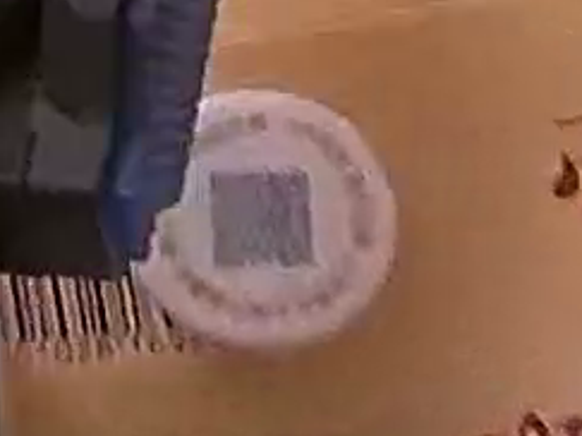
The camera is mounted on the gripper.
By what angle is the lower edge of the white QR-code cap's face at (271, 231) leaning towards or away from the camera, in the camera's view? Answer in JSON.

{"direction": "away", "degrees": 2}

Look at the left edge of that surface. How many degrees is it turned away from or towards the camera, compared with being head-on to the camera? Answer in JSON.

{"direction": "towards", "degrees": 3}

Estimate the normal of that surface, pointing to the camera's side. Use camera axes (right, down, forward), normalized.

x=0.07, y=0.03, z=-1.00

